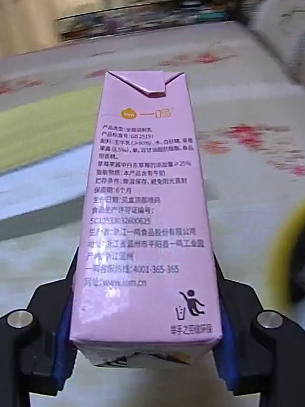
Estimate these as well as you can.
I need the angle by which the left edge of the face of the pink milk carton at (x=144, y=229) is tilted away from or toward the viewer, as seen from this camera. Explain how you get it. Normal (right, down, forward): x=-0.01, y=-0.54, z=-0.84
Result: Away by 2 degrees.
